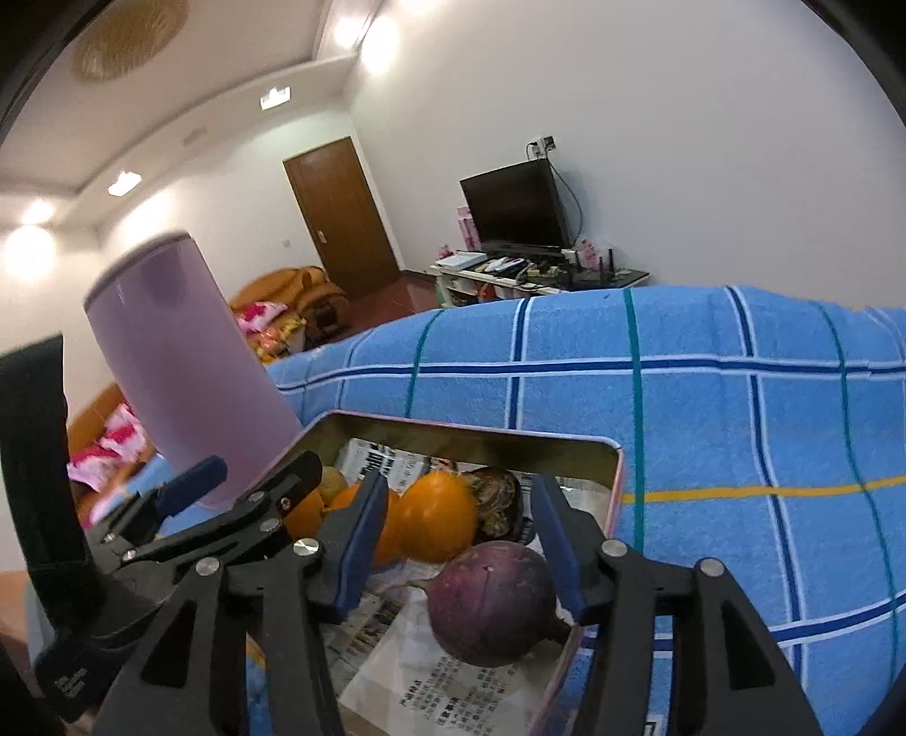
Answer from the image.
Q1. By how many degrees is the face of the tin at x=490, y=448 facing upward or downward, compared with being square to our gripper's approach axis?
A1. Down by 34 degrees.

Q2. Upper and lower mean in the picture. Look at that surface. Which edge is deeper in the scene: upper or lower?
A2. Lower.

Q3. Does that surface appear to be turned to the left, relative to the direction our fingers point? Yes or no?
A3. Yes.

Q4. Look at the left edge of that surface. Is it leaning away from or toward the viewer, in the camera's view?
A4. Away.

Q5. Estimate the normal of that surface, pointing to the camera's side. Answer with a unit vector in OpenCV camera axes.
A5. [-0.42, 0.64, -0.64]

